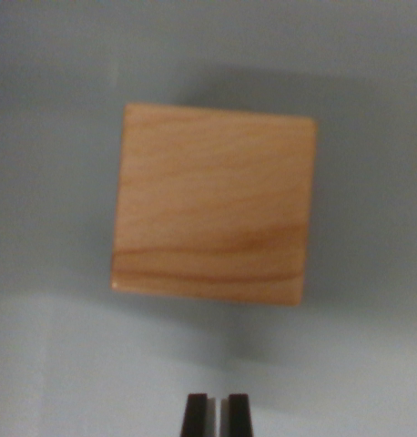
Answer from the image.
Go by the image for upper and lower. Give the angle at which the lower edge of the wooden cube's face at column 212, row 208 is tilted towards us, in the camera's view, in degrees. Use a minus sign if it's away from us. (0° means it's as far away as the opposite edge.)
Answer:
-2
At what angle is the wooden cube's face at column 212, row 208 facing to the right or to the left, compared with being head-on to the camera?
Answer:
Left by 2 degrees
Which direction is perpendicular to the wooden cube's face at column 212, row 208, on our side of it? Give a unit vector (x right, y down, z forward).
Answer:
x=-0.04, y=0.05, z=-1.00
